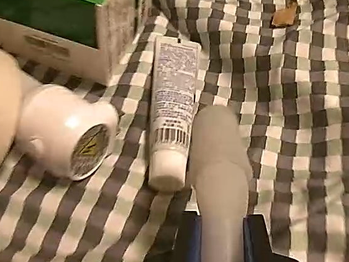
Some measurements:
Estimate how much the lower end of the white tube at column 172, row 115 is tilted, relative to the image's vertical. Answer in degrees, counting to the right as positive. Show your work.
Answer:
Ends: lower column 165, row 192; upper column 180, row 38
Result: -6
